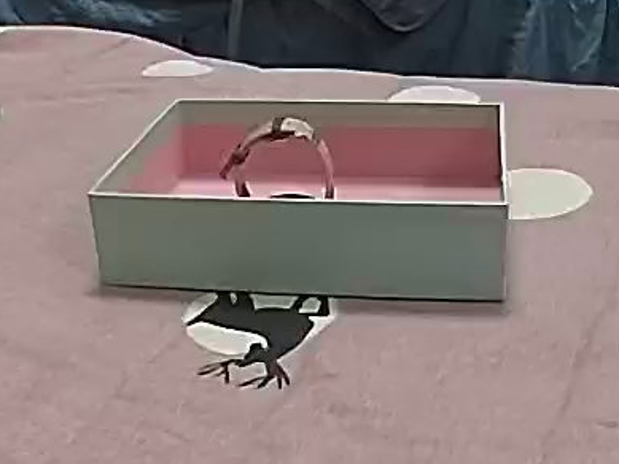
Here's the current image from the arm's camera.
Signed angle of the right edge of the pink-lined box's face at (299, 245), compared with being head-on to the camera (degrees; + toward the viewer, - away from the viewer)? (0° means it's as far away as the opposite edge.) 11
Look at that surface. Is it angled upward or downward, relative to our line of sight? down
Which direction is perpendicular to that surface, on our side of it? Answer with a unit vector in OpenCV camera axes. (-0.17, 0.41, -0.90)
